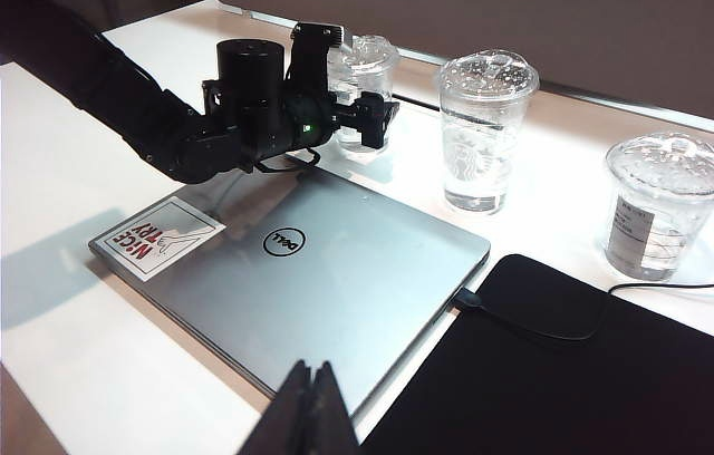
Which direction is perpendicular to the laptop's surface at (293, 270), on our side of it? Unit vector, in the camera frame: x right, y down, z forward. [-0.06, -0.76, -0.65]
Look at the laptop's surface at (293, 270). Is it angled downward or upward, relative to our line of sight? Up.
